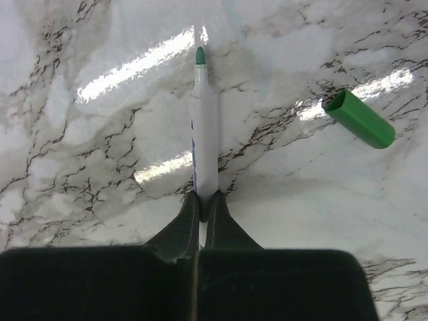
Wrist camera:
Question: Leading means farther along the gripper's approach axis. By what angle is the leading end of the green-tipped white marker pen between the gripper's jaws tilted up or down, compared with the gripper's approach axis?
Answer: up by 67 degrees

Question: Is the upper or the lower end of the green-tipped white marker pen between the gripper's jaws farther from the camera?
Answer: the lower end

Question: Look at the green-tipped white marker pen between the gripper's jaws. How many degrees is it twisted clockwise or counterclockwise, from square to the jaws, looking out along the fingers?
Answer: counterclockwise by 1 degree

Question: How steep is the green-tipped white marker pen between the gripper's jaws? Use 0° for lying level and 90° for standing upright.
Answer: 2 degrees

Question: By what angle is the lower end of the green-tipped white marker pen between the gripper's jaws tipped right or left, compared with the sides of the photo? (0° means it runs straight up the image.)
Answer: right by 3 degrees

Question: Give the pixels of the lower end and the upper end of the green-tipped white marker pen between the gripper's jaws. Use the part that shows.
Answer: (208,220) and (200,47)

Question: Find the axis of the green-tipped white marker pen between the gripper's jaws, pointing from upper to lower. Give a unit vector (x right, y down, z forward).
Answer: (0.03, 0.90, 0.44)

